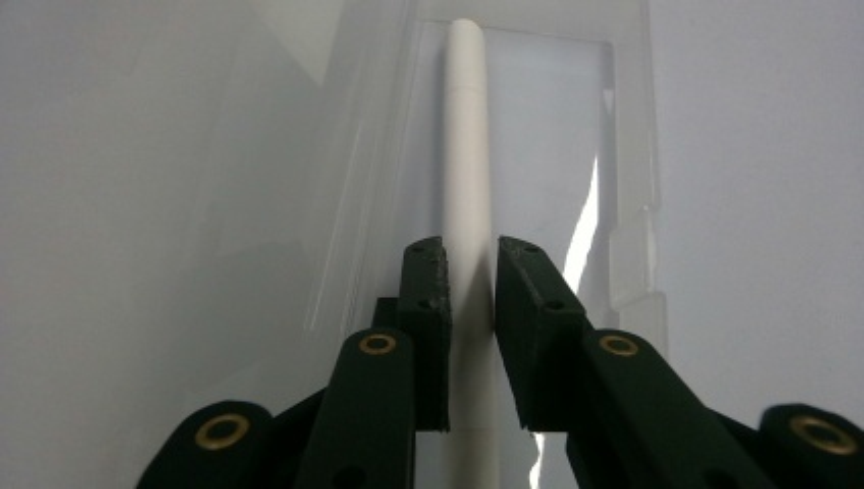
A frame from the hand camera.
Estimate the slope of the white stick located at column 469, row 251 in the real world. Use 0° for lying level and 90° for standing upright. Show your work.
Ends: upper column 464, row 19; lower column 474, row 488
Axis, lower to upper (right, down, forward): x=0.01, y=-0.93, z=0.36
Up: x=0.03, y=-0.33, z=-0.94
Result: 2°

